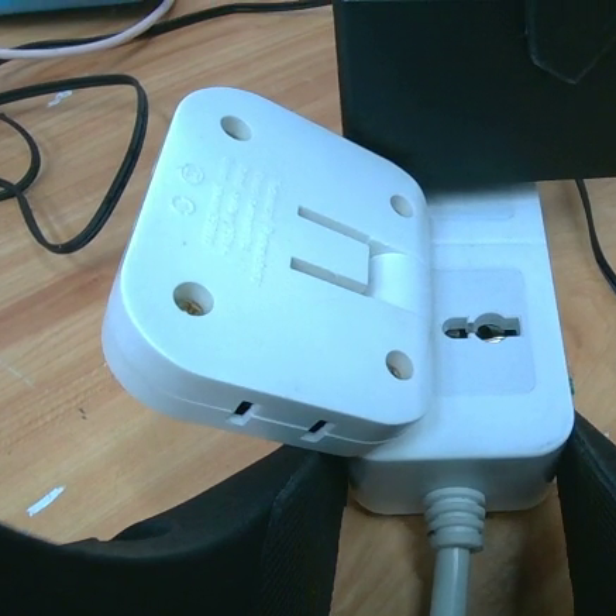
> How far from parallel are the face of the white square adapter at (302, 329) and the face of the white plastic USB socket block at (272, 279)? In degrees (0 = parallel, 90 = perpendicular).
0°
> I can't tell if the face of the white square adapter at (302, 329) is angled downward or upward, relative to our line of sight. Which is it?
upward
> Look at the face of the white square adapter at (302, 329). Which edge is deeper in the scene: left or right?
the right edge
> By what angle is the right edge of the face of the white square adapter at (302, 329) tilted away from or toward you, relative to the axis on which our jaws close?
36° away from me
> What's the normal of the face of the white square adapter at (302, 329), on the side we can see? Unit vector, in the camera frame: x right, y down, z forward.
x=0.42, y=-0.51, z=-0.75
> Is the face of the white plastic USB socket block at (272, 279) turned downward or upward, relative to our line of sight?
upward
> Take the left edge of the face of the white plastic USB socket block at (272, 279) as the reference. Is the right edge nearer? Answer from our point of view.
nope
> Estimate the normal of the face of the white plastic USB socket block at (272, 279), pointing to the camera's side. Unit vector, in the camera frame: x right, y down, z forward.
x=0.42, y=-0.51, z=-0.75
